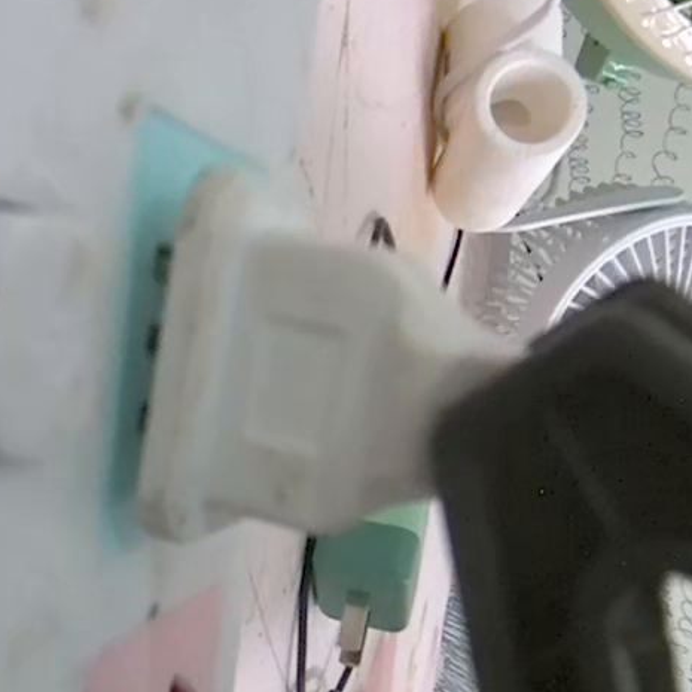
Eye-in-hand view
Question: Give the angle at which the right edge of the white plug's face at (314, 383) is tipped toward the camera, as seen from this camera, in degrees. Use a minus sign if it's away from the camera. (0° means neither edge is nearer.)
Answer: 2

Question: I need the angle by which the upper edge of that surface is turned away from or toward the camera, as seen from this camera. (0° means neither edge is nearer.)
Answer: 8 degrees toward the camera.

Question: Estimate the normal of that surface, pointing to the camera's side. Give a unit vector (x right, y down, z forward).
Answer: [-0.01, 0.11, -0.99]

